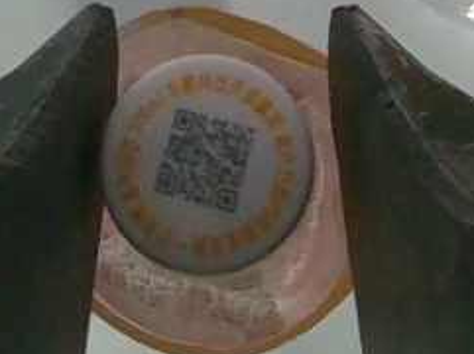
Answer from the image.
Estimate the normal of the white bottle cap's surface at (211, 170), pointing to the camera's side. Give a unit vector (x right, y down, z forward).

(-0.07, -0.05, -1.00)

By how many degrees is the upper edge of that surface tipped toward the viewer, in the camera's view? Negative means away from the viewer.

-3

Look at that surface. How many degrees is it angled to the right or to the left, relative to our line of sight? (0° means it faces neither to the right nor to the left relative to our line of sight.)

left by 6 degrees

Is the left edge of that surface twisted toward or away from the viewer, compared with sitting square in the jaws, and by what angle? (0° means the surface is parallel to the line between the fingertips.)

away by 4 degrees

